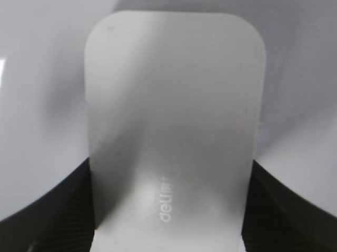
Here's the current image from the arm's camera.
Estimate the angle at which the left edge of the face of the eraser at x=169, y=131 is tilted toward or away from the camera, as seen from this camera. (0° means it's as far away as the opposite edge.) 4° away
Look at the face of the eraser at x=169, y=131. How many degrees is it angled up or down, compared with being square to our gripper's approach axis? 11° up
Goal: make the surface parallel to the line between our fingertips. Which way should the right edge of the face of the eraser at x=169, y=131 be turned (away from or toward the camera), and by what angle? turn it 6° away from the camera
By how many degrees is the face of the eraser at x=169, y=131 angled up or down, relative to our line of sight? 17° down
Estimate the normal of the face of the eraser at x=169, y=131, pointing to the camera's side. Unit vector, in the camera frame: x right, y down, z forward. (-0.08, 0.26, -0.96)
